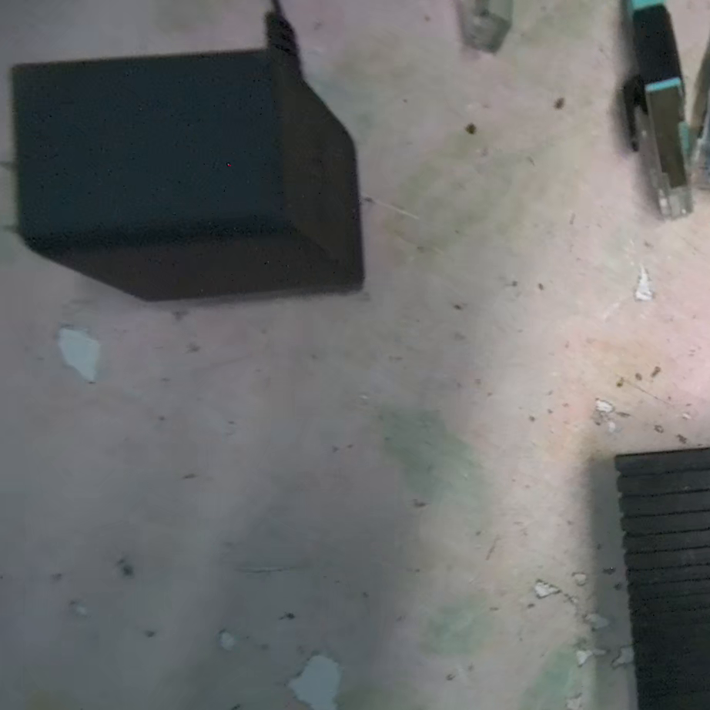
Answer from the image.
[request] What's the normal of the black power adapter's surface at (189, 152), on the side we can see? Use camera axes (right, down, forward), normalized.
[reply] x=-0.51, y=-0.10, z=-0.86
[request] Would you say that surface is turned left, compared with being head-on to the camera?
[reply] Yep
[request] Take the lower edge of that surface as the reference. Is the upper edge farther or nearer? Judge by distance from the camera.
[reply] Farther
